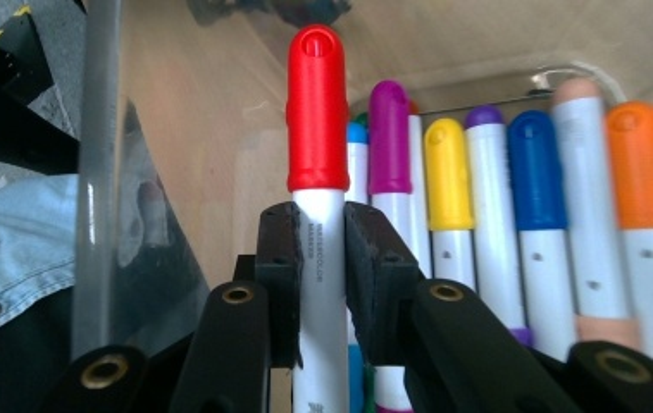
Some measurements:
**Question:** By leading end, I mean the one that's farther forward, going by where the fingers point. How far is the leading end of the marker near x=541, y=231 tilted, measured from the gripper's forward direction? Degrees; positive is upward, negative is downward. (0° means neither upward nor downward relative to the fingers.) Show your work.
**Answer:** Ends: upper x=528, y=111; lower x=554, y=359
Axis, lower to upper (right, down, forward): (-0.03, -0.99, 0.12)
Fingers: (-0.10, -0.31, 0.95)
Result: 65

